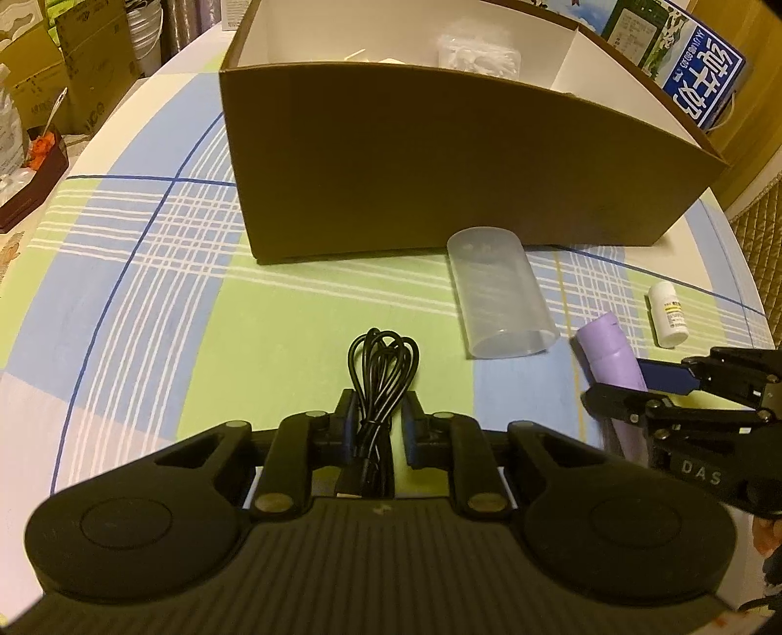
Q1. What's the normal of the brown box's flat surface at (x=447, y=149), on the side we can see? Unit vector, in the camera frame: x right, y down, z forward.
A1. [0.19, 0.89, -0.41]

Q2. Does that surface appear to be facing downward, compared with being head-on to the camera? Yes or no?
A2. yes

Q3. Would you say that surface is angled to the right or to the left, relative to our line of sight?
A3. to the right

